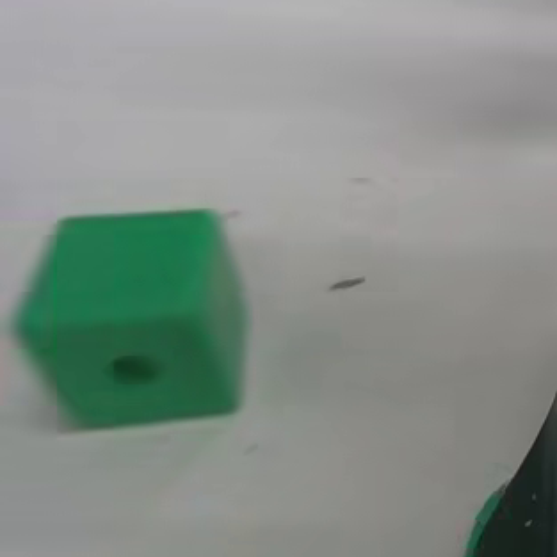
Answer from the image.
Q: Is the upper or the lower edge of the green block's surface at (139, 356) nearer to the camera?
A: upper
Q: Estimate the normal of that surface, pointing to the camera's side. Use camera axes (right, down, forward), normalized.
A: [-0.05, 0.64, -0.77]
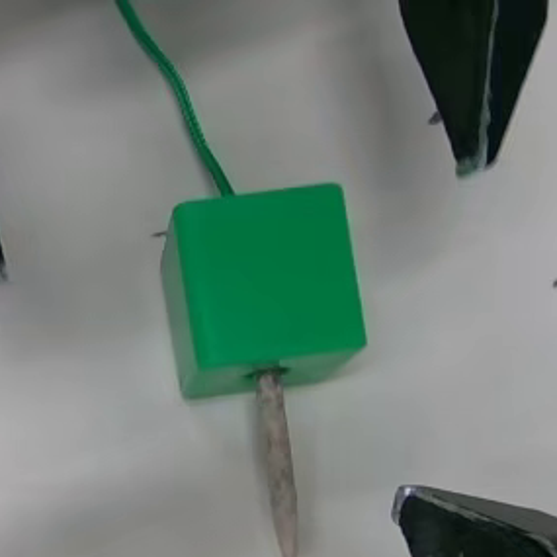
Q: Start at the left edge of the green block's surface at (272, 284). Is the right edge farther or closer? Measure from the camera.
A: farther
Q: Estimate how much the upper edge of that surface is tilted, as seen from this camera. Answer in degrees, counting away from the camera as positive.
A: 19
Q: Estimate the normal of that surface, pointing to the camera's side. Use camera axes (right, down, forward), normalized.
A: [0.19, -0.33, -0.92]
